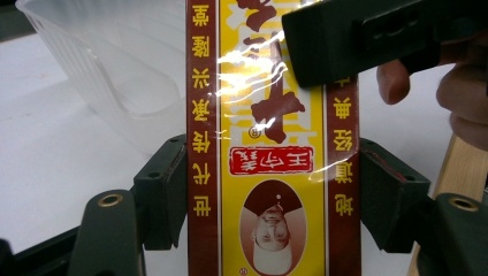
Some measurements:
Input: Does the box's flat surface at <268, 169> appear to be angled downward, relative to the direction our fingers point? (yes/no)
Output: No.
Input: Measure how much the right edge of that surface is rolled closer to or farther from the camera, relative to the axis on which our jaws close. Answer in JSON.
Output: {"direction": "closer", "degrees": 1}
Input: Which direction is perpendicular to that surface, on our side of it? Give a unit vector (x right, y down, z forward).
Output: x=-0.02, y=0.02, z=-1.00
